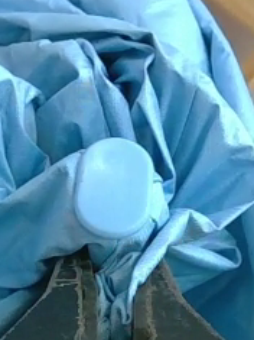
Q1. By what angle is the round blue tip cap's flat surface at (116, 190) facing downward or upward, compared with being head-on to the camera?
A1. 23° up

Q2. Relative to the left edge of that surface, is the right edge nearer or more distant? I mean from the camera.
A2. more distant

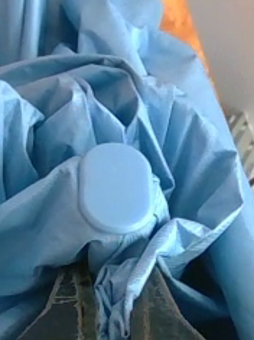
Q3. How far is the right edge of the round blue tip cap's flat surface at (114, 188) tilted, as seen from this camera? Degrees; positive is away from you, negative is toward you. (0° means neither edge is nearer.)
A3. 5

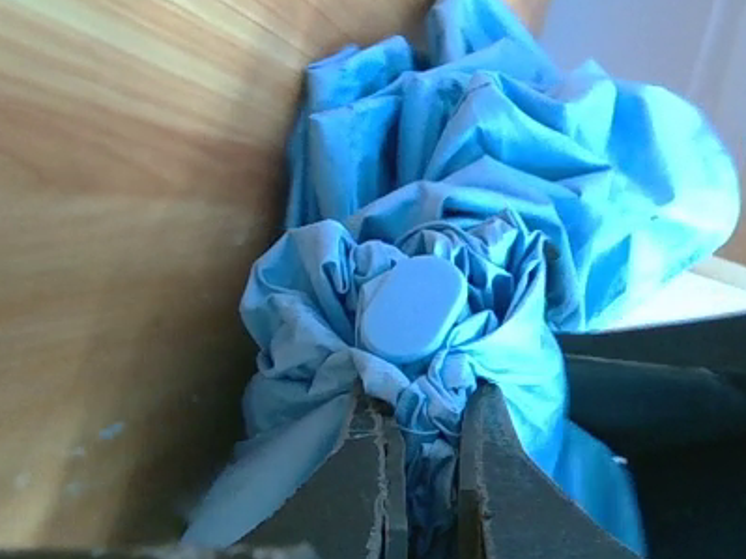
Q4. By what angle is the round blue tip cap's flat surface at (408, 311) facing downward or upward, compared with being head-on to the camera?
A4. 35° up

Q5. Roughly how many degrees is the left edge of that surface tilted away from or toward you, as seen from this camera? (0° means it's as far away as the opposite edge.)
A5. 10° away

